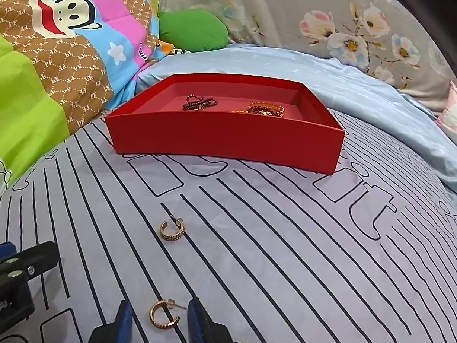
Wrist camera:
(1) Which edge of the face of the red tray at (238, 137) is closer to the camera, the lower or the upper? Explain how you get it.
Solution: Normal (right, down, forward): x=-0.13, y=0.58, z=-0.80
Result: upper
